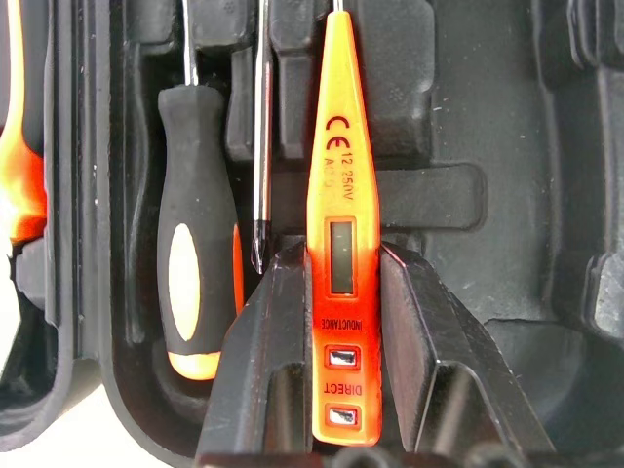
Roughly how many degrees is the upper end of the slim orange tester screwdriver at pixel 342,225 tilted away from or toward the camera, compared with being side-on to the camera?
10 degrees away from the camera
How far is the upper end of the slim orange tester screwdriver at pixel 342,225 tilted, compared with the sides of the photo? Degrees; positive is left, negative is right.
1
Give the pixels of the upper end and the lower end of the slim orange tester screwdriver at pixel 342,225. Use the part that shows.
338,0 and 345,444
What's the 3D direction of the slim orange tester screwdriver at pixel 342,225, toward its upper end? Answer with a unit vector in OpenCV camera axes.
(-0.01, -0.99, 0.11)
